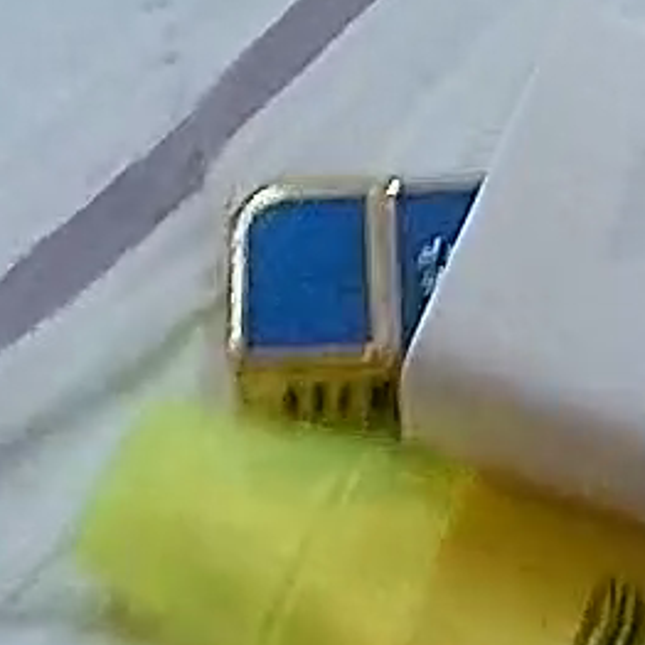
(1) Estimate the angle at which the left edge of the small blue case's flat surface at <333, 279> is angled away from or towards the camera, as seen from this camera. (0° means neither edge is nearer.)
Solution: 6° away from the camera
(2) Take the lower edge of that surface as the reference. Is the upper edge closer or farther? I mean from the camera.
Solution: farther
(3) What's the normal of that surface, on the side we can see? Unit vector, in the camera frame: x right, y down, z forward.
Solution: (-0.10, -0.47, -0.88)
